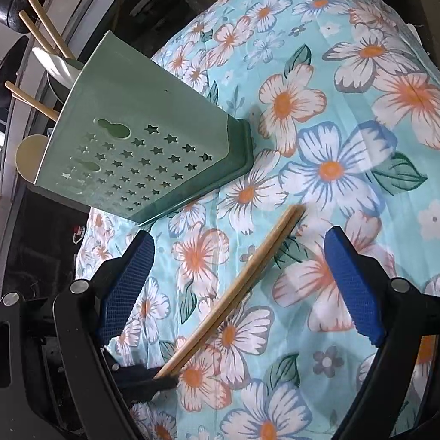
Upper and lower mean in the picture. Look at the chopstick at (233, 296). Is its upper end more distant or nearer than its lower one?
Nearer.
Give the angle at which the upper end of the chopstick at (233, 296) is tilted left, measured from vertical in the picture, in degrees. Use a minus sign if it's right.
-38
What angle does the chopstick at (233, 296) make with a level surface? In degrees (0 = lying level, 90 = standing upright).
3 degrees.
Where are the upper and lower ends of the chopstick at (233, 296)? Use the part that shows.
(299, 202) and (160, 381)
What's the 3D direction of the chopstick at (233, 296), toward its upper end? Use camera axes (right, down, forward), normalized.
x=0.53, y=-0.82, z=-0.23
